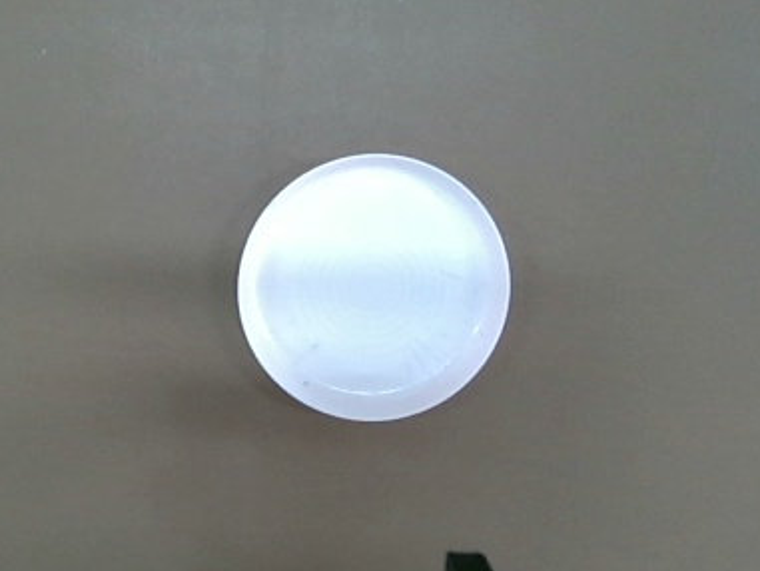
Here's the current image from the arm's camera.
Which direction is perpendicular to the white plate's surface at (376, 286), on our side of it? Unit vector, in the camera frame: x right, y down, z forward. [0.10, 0.22, -0.97]
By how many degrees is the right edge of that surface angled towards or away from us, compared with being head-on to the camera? away by 6 degrees
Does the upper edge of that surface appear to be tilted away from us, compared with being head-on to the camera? no
